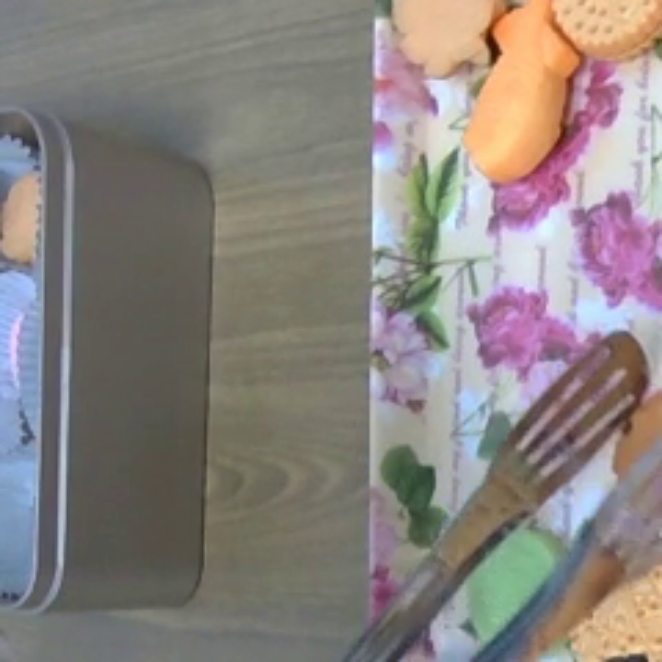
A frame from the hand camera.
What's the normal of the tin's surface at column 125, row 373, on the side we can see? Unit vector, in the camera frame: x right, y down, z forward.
x=0.65, y=-0.01, z=-0.76

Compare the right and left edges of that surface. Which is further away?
right

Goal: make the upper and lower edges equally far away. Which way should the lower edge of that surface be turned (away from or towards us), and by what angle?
0 degrees

